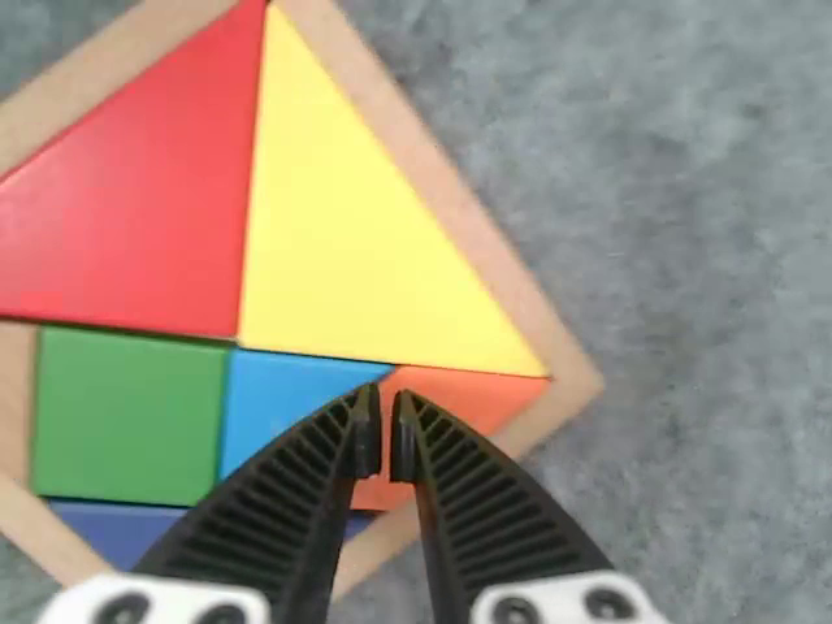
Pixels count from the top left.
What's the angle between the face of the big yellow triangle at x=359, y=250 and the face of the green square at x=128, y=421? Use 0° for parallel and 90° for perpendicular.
2°
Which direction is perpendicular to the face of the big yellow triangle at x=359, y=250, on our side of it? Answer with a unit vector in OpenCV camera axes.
x=0.18, y=0.16, z=-0.97
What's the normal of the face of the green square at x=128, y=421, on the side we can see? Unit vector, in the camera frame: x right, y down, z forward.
x=0.15, y=0.19, z=-0.97
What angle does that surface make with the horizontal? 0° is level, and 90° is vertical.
2°
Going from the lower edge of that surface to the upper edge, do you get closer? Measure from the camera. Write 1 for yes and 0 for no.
1
